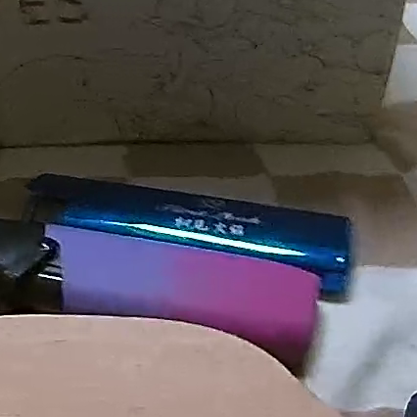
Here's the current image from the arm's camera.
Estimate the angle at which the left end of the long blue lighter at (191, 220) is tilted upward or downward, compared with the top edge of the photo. up by 10°
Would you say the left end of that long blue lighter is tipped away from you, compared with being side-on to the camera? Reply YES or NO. YES
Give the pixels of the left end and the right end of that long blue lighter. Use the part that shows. (26, 191) and (355, 249)
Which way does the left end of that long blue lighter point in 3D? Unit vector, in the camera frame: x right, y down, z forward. [-0.97, -0.17, 0.16]
